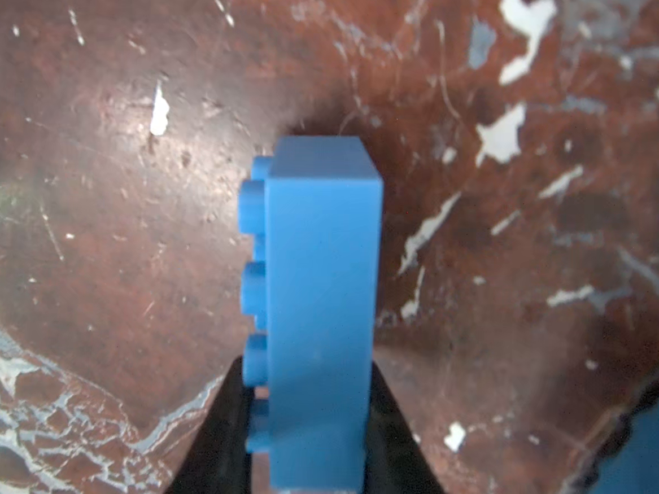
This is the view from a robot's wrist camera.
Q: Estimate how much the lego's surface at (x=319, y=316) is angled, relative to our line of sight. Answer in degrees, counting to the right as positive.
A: 3
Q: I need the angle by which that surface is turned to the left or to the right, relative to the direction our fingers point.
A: 0 deg
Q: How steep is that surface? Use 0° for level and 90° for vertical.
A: 11 deg
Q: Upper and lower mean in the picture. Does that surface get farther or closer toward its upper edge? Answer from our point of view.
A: Closer
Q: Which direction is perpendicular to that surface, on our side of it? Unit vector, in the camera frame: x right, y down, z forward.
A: [0.07, 0.45, -0.89]
